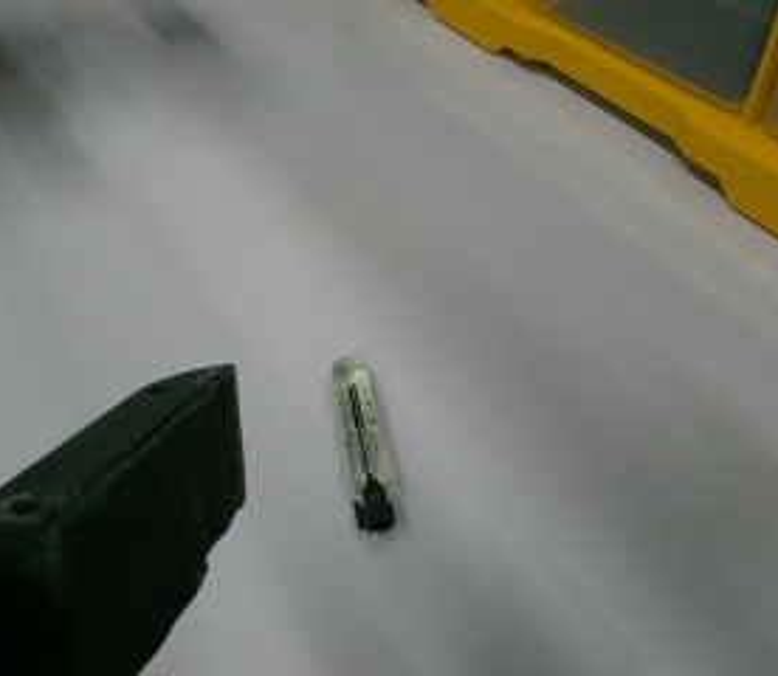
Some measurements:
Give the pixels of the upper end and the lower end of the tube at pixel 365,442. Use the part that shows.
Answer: 347,357 and 384,529
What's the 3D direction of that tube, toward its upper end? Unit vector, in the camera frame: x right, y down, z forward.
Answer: x=-0.21, y=-0.78, z=0.59
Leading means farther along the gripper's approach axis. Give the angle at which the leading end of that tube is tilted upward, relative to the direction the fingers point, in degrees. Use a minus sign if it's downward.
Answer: 37
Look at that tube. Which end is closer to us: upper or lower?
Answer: lower
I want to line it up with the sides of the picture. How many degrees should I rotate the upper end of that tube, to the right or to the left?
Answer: turn it 12 degrees right
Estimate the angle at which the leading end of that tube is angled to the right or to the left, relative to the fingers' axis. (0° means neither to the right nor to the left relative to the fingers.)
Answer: 21 degrees left
